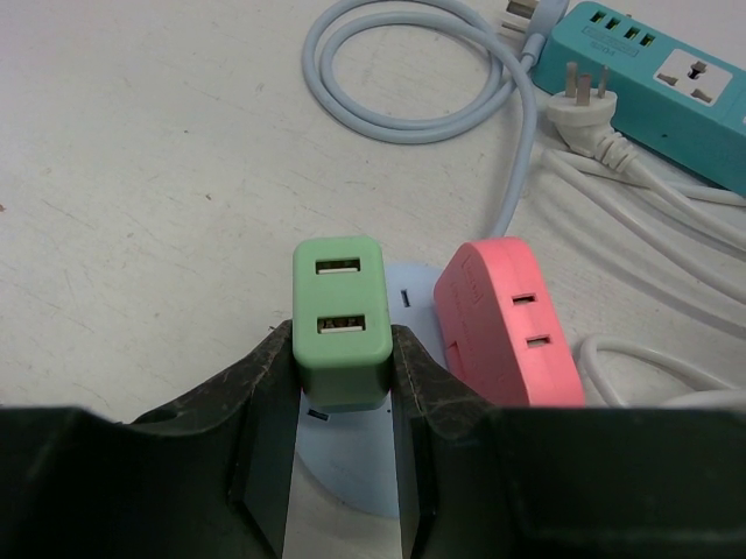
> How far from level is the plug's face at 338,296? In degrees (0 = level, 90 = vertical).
6 degrees
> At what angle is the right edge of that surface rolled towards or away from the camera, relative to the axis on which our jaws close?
1 degree away from the camera
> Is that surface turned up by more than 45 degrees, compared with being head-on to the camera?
No
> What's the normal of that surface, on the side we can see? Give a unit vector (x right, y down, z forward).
(0.02, -0.49, -0.87)
